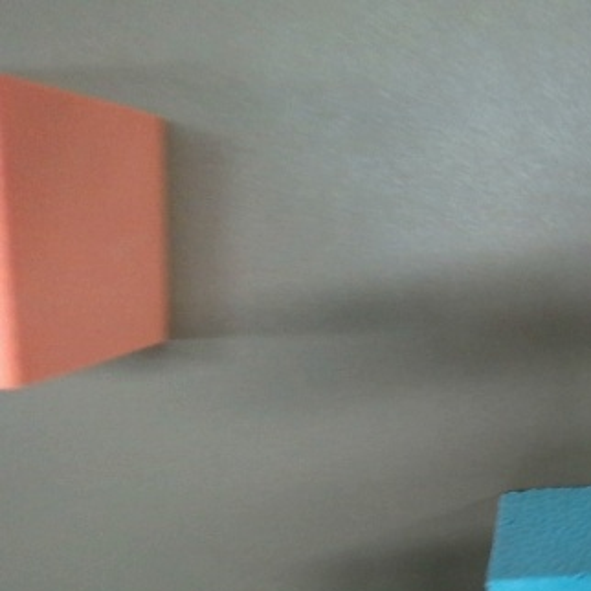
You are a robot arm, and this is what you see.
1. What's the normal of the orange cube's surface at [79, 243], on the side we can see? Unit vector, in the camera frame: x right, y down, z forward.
x=0.95, y=0.12, z=-0.30
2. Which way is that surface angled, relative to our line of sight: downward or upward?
Down
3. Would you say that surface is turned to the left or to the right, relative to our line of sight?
Right
